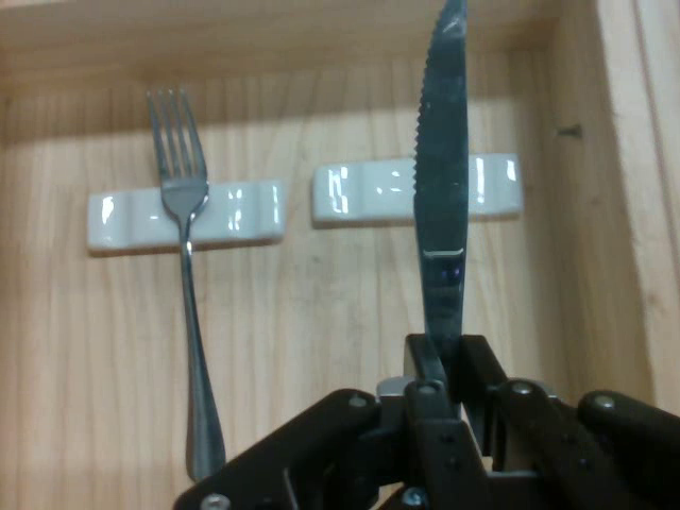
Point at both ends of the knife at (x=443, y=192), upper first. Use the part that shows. (x=446, y=0) and (x=442, y=373)
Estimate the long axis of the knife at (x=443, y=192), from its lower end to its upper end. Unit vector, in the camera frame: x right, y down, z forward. x=-0.03, y=-0.97, z=-0.24
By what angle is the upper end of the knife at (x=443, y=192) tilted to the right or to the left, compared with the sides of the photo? 1 deg right.
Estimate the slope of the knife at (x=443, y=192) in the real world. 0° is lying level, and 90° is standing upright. 25 deg.
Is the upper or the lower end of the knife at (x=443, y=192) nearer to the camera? Upper.
